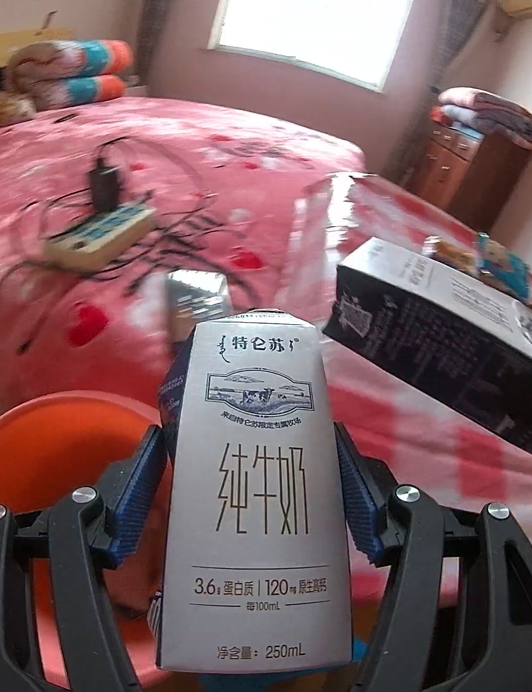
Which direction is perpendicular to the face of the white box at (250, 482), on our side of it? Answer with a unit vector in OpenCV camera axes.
(0.16, -0.67, -0.72)
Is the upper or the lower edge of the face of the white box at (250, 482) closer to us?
Lower
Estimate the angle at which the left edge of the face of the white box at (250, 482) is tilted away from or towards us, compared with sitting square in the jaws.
Towards by 6 degrees
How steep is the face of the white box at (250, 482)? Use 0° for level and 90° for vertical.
5 degrees
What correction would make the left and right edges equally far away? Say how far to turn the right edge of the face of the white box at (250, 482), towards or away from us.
Turn it towards us by 8 degrees
